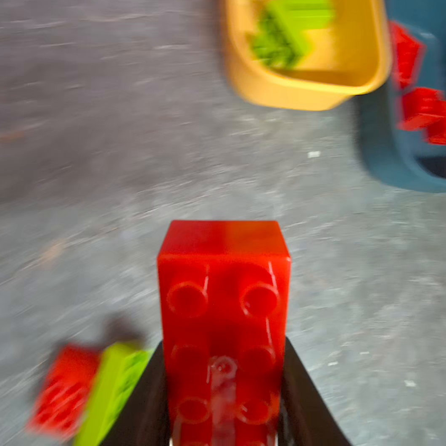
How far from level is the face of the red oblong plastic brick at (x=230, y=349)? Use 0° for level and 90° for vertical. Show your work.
Normal (right, down, forward): x=0.02, y=0.35, z=-0.94
Up: x=0.26, y=-0.11, z=-0.96
Result: 30 degrees
